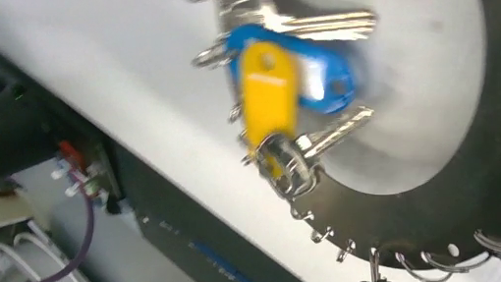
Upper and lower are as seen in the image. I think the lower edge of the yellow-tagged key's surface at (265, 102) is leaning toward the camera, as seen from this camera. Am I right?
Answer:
No.
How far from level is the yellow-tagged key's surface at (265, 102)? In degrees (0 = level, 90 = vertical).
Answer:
17 deg.
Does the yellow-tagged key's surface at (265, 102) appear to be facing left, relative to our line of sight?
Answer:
Yes.
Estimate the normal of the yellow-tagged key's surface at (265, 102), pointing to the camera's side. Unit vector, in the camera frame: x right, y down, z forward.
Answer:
(-0.56, 0.34, -0.75)
